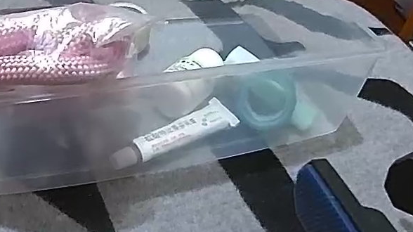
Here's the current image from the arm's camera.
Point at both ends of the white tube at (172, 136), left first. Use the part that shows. (111, 163) and (233, 108)
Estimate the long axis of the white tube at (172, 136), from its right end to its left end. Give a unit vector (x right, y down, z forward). (-0.90, 0.43, -0.07)
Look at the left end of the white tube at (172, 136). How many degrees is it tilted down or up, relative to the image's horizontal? Down by 25°.
